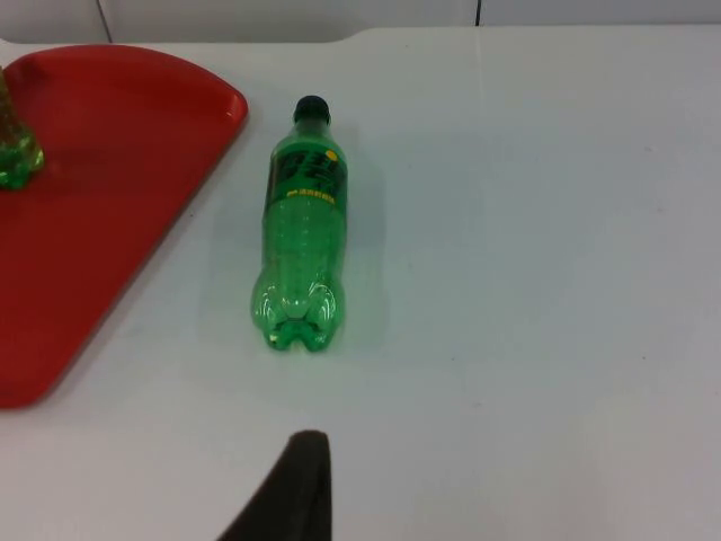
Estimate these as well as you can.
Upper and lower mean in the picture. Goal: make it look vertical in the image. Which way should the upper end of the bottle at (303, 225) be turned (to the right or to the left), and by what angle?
Turn it 3° to the left
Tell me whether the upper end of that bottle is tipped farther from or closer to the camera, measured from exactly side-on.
Farther from the camera
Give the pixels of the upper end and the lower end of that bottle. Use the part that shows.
(310, 96) and (296, 350)
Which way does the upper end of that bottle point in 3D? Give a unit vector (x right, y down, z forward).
x=0.00, y=-0.82, z=0.57
